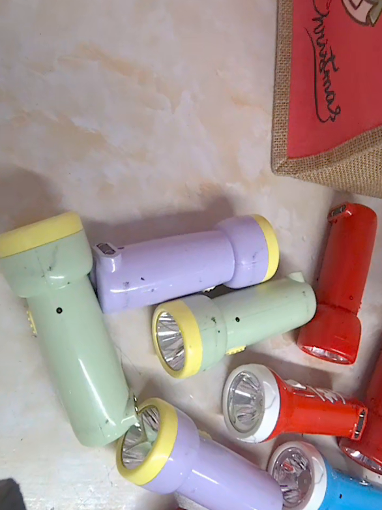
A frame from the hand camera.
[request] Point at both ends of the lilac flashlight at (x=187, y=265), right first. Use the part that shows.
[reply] (x=277, y=242) and (x=95, y=288)
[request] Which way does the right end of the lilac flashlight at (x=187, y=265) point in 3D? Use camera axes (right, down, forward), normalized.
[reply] [0.88, -0.20, 0.43]
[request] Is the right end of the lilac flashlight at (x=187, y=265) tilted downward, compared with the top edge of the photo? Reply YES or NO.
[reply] NO
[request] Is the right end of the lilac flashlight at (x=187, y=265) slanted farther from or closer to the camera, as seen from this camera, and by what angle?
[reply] farther from the camera by 26°
